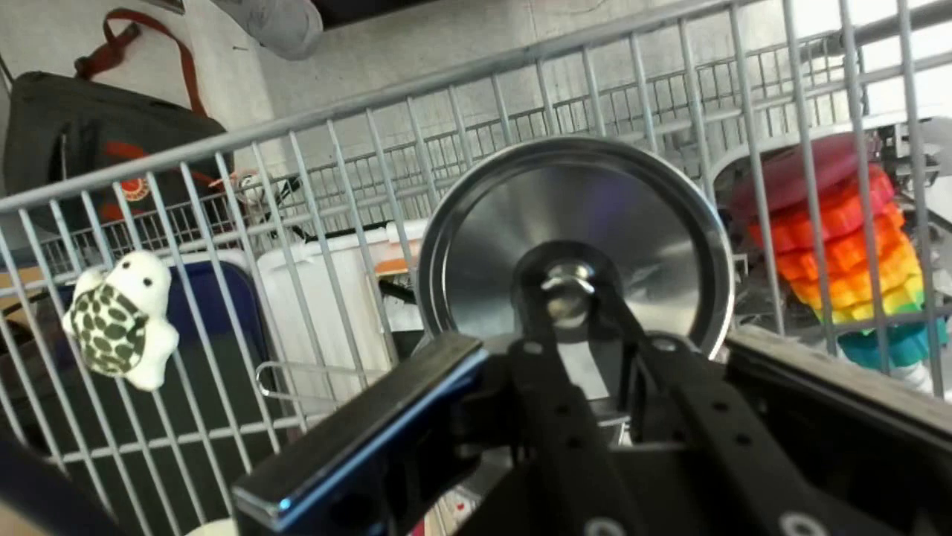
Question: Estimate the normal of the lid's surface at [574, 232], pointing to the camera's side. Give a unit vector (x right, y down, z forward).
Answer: [-0.10, 0.17, -0.98]

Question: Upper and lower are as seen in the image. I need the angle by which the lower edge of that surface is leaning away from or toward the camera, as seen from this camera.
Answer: away from the camera by 6°

